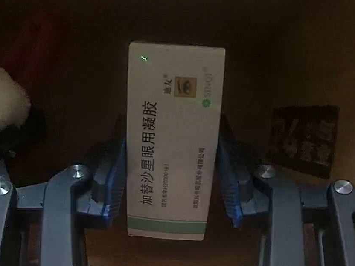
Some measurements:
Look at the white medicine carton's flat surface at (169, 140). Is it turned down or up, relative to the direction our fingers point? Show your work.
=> Normal (right, down, forward): x=-0.03, y=0.30, z=-0.95
Fingers: x=-0.02, y=-0.54, z=0.84
Result: Up
